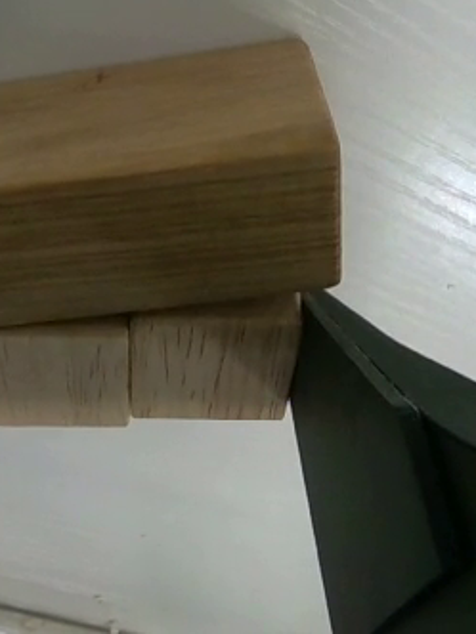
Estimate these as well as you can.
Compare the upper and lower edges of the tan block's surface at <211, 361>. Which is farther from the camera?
the lower edge
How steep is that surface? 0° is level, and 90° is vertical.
6 degrees
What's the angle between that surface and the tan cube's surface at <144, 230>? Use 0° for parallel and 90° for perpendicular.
4 degrees
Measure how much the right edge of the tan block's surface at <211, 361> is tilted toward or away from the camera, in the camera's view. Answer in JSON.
{"direction": "away", "degrees": 4}
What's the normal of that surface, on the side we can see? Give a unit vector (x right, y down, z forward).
[0.08, 0.70, -0.71]
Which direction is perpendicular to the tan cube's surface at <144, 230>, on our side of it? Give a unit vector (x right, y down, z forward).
[0.08, 0.75, -0.66]
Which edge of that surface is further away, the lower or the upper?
the lower edge
